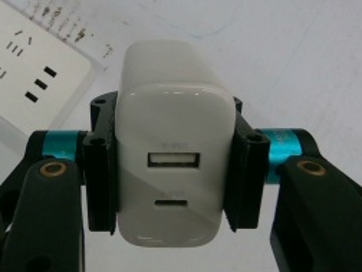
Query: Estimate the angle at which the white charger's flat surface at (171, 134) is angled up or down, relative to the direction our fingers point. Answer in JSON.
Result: {"direction": "down", "degrees": 1}
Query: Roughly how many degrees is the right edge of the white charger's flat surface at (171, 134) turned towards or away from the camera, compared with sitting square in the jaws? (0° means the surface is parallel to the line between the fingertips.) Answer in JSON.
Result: {"direction": "none", "degrees": 0}
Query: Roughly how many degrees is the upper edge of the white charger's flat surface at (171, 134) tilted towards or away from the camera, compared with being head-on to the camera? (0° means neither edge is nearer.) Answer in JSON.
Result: {"direction": "towards", "degrees": 25}
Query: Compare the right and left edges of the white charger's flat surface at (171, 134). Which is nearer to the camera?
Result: The left edge.
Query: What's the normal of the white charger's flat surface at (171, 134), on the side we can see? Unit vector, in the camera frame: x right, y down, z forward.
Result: x=0.16, y=0.43, z=-0.89
